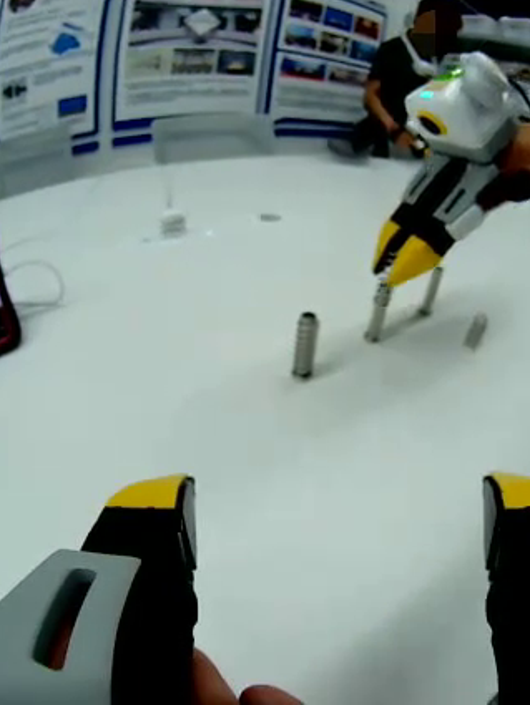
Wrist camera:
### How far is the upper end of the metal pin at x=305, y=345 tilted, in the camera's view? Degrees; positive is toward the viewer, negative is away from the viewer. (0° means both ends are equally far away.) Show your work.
Ends: upper x=309, y=312; lower x=301, y=378
Axis, lower to upper (right, down, forward): (0.02, -0.76, -0.64)
Result: 39

